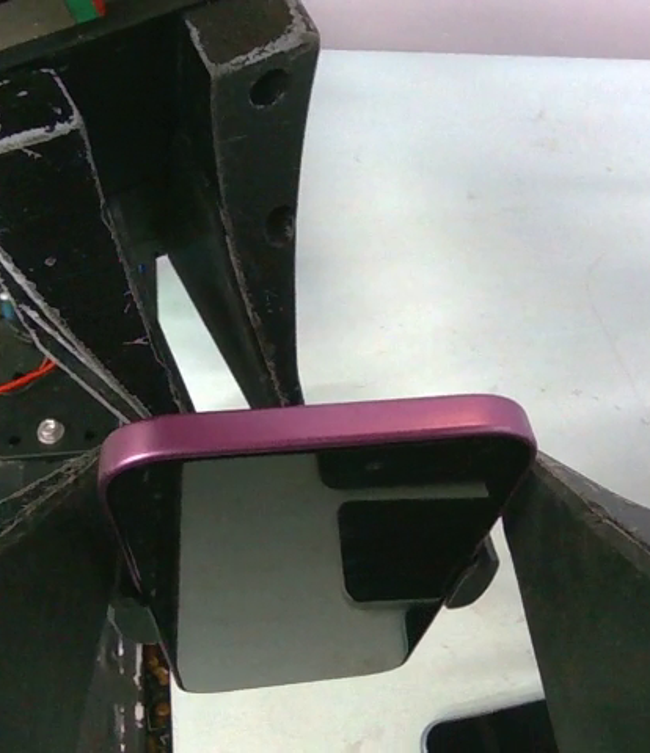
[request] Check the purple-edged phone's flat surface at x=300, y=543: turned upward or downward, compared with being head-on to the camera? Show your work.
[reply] Normal (right, down, forward): x=0.11, y=0.76, z=-0.64
Result: down
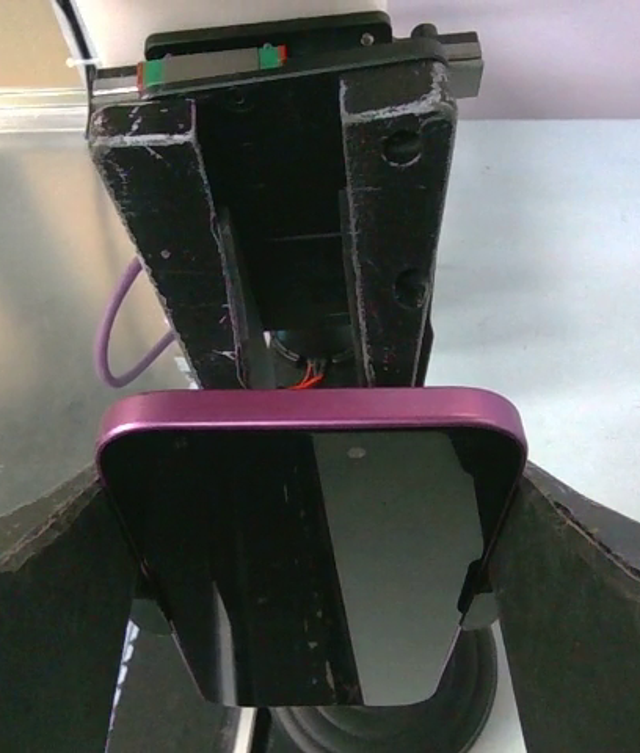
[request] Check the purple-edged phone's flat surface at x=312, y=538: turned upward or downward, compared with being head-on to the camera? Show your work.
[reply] Normal (right, down, forward): x=0.01, y=0.66, z=-0.75
Result: down
